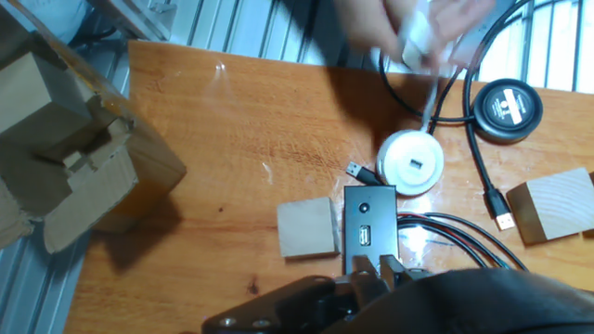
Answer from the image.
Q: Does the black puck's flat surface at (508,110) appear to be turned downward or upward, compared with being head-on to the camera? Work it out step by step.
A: Normal (right, down, forward): (-0.19, -0.27, -0.94)
Result: upward
